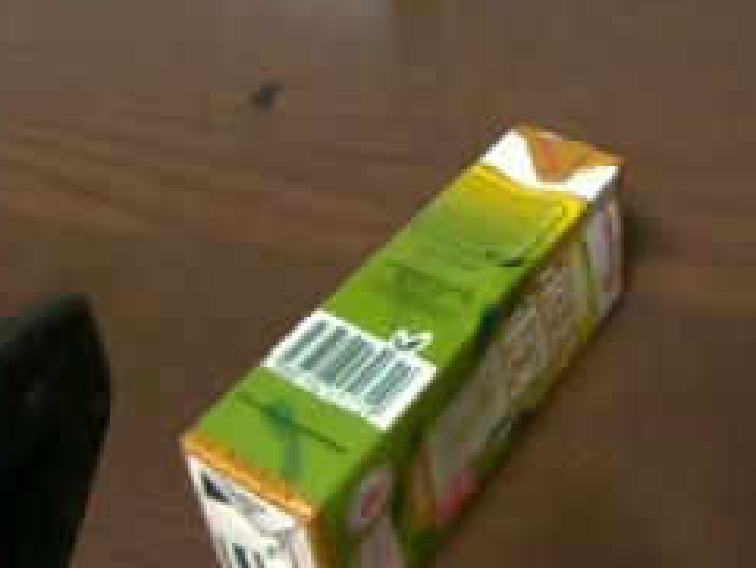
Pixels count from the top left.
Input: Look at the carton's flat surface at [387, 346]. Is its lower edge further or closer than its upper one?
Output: closer
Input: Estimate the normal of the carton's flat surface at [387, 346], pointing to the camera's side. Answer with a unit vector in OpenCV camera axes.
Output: [-0.08, -0.70, -0.71]
